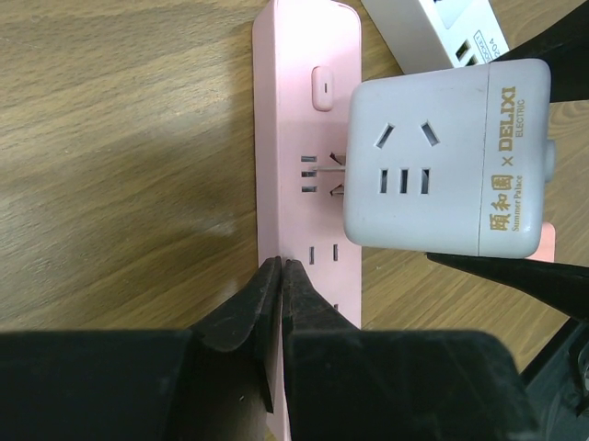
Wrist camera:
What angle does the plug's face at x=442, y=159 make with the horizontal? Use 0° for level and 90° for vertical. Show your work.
Normal (right, down, forward): (-0.49, -0.02, -0.87)
Up: (0.49, 0.07, -0.87)
Result: 59°
